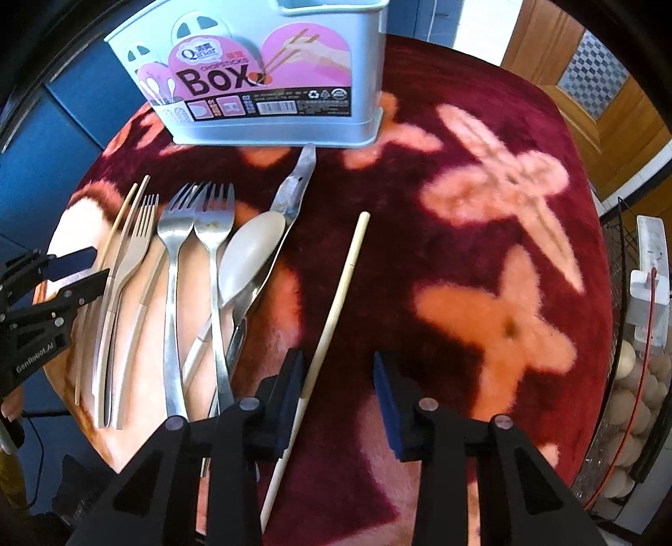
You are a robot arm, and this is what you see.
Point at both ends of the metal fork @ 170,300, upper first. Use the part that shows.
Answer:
184,182 and 178,418
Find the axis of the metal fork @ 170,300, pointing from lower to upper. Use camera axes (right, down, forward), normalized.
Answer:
[-0.05, -0.98, 0.21]
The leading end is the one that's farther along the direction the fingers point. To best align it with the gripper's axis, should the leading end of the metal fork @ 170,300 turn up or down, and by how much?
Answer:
turn it down by 67°
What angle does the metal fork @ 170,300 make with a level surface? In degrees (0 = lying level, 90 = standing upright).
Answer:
7°
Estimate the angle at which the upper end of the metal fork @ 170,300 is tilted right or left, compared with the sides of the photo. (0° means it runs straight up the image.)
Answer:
right by 1°
